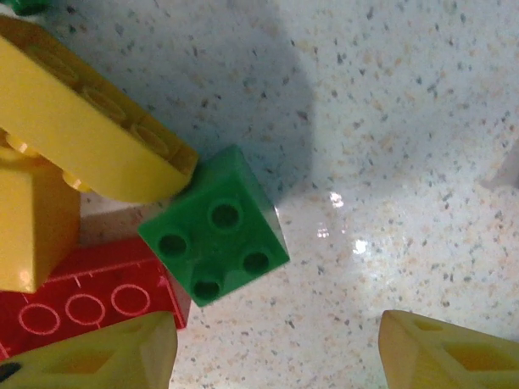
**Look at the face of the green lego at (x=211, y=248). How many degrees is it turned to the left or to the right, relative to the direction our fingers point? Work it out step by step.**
Normal (right, down, forward): x=0.09, y=0.30, z=-0.95
Fingers: x=0.04, y=-0.41, z=0.91
Result: To the right by 8°.

